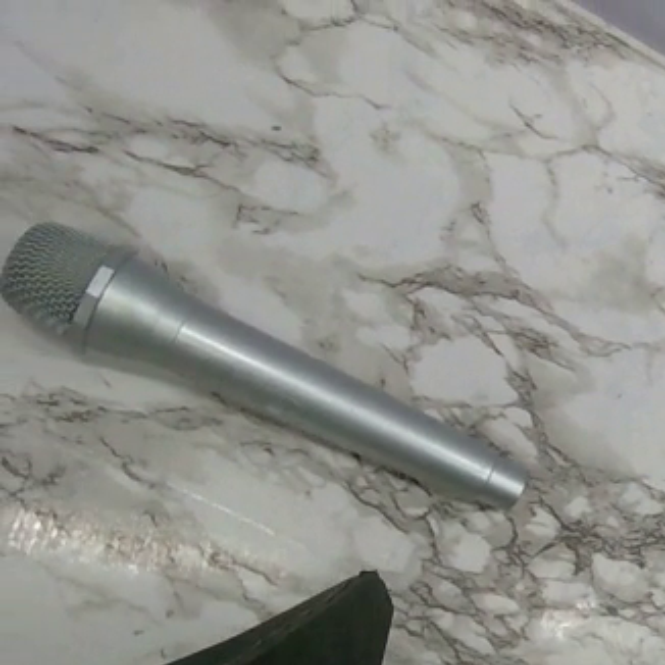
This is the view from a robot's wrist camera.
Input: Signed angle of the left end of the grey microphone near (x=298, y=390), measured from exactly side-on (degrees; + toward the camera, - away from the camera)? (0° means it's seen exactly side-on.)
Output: 5
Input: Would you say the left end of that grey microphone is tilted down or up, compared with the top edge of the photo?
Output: up
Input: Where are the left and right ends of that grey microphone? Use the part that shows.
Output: (x=11, y=252) and (x=520, y=496)
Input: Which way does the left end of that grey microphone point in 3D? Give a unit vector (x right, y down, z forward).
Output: x=-0.88, y=-0.46, z=-0.08
